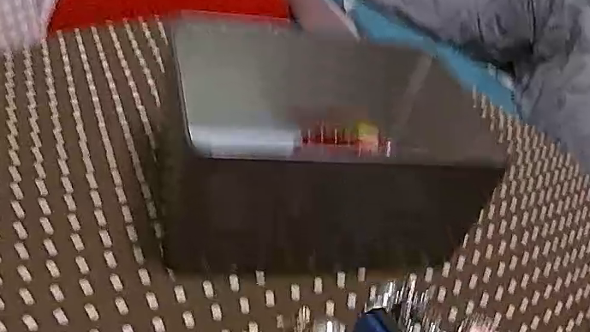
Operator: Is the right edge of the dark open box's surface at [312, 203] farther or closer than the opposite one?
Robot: Farther.
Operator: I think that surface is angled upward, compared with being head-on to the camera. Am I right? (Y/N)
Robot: N
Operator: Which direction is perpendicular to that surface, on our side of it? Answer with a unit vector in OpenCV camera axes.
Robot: x=0.24, y=0.67, z=-0.71
